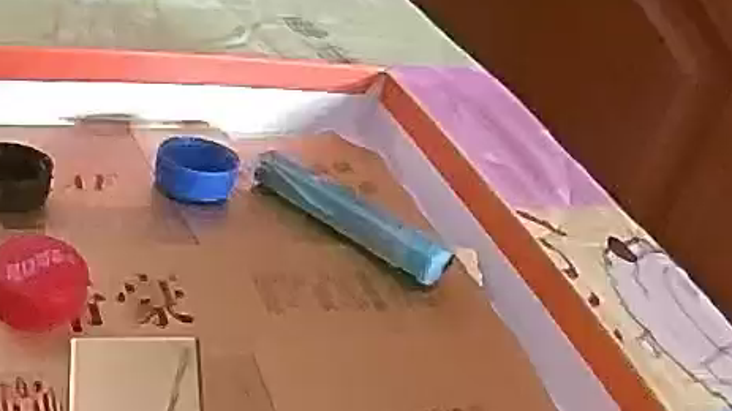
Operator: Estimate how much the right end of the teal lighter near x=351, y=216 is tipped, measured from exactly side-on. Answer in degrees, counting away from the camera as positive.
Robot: -22
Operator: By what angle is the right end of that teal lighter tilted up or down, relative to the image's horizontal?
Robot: 31° down
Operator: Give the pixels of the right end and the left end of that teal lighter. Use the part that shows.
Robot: x=444, y=272 and x=257, y=161
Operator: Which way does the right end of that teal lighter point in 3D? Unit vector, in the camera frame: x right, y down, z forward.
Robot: (0.81, 0.47, -0.36)
